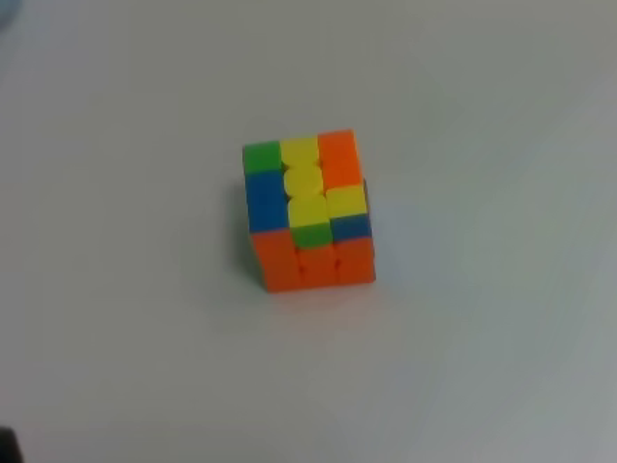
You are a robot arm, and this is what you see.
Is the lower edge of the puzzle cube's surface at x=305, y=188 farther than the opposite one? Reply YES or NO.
NO
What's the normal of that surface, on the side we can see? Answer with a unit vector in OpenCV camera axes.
[-0.15, -0.57, -0.81]
